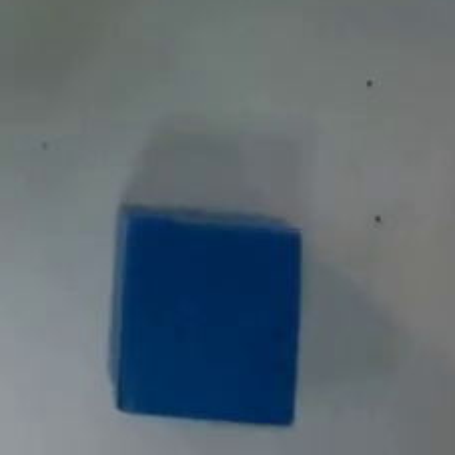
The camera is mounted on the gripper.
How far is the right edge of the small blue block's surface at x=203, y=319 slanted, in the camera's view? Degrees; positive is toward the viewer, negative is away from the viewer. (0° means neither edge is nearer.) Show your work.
Normal (right, down, forward): (0.17, 0.09, -0.98)
Result: -9

